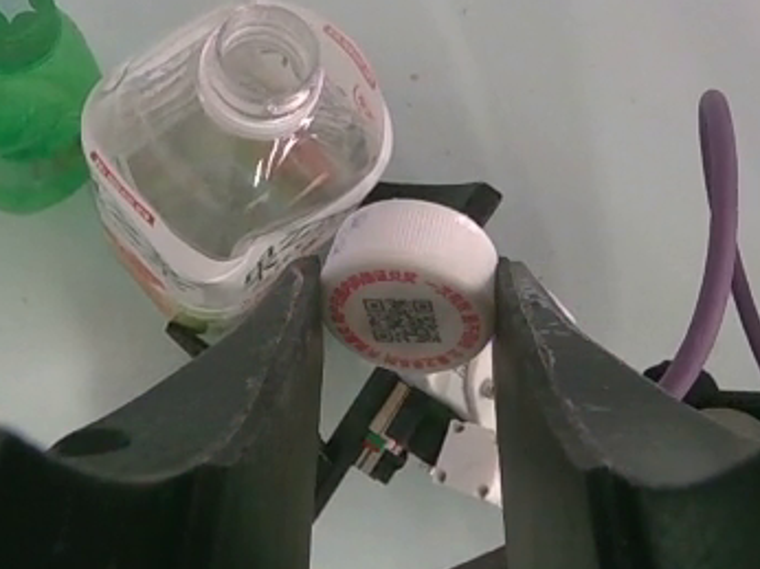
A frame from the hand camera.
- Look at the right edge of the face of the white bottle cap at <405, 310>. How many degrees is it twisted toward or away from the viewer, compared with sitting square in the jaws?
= toward the viewer by 9°
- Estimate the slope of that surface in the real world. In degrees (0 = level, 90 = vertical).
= 65°
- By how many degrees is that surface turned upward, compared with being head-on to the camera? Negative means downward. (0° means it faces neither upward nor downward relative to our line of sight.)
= -50
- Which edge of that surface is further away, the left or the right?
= the left edge
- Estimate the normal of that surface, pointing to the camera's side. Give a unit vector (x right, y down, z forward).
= x=-0.19, y=0.74, z=-0.65
